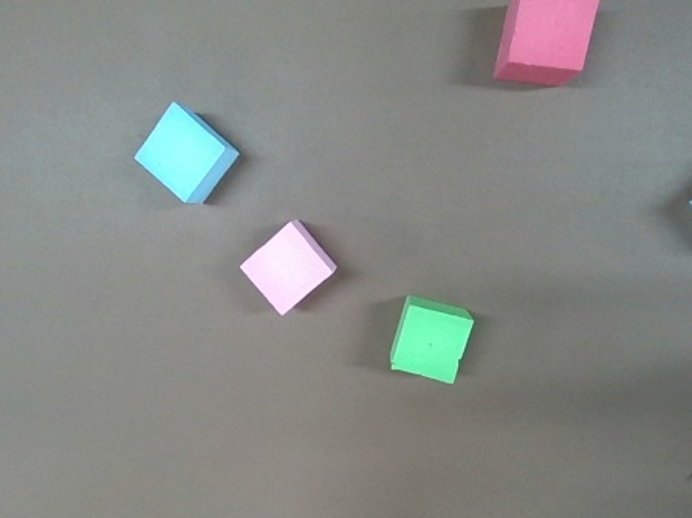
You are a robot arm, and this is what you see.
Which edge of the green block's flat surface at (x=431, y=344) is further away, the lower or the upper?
Lower.
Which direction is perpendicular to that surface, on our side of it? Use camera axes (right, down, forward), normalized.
[-0.07, 0.08, -0.99]
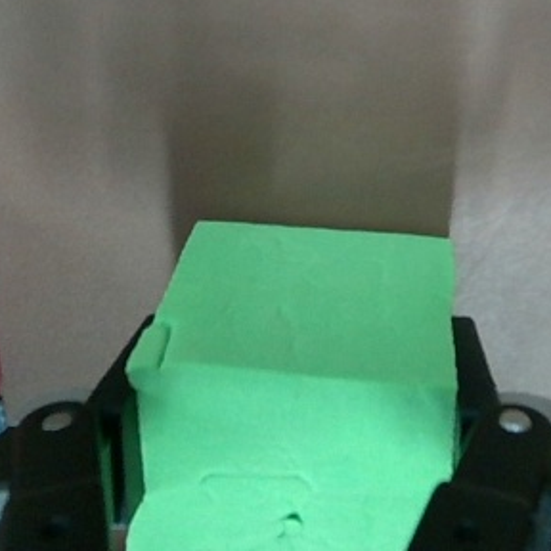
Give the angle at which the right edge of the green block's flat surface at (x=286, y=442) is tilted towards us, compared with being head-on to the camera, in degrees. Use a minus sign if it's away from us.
8
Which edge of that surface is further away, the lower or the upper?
Lower.
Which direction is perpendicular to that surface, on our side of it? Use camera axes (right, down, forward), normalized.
[-0.13, 0.45, -0.89]
